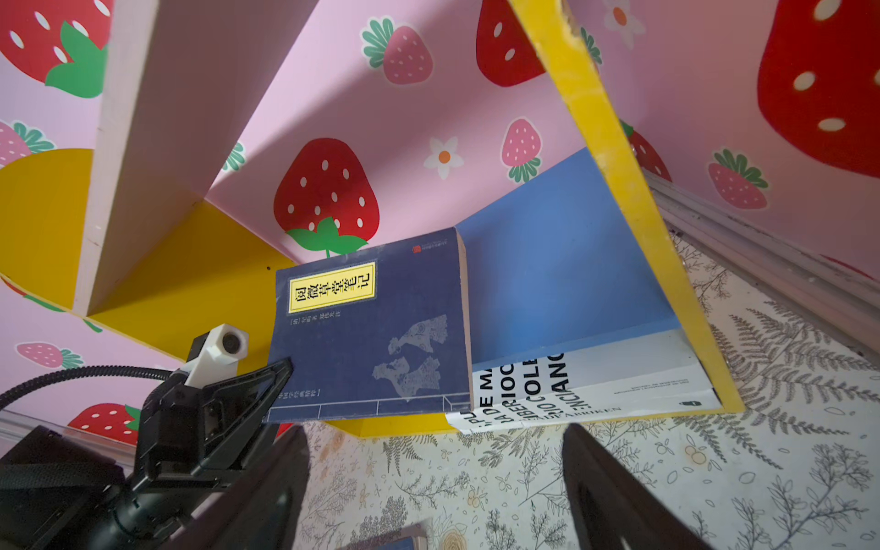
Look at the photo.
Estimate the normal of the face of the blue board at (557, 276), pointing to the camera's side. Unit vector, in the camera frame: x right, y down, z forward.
[-0.62, -0.60, -0.52]

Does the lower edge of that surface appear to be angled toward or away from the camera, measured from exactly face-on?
Toward the camera

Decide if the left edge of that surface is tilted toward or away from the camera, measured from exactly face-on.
Away from the camera

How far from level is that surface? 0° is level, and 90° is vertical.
3 deg

